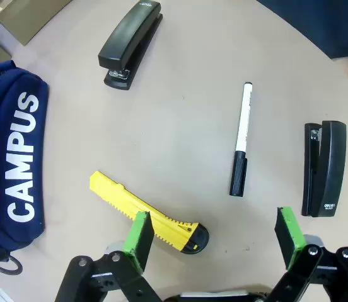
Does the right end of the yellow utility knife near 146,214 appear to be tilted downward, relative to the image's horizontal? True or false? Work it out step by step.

Ends: right 205,246; left 90,177
Result: True

